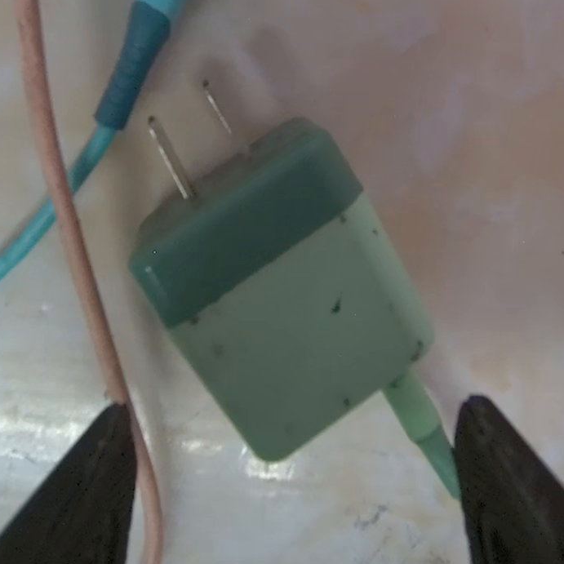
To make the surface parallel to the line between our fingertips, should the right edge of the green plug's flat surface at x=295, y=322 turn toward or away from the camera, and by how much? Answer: Turn it toward the camera by 9 degrees.
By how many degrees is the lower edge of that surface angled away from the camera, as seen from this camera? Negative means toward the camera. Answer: 29
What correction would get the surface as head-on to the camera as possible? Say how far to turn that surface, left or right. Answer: Turn it left by 11 degrees.
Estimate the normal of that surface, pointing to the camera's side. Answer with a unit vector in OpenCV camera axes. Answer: x=0.14, y=0.42, z=-0.90
